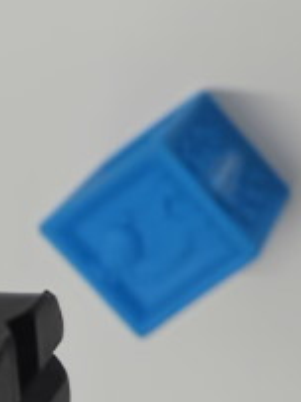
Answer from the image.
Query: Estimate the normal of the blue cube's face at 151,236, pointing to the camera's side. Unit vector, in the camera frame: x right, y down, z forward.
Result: (-0.33, 0.36, -0.87)
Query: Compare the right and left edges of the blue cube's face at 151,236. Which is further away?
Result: Left.
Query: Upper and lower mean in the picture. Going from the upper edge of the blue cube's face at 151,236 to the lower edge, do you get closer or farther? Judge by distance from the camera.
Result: Farther.
